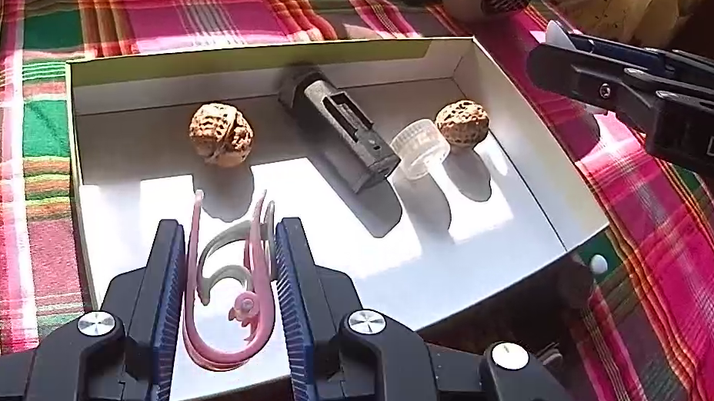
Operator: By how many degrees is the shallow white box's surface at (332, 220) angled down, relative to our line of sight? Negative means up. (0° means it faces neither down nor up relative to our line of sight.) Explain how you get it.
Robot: Normal (right, down, forward): [0.36, -0.53, -0.77]
Result: -31
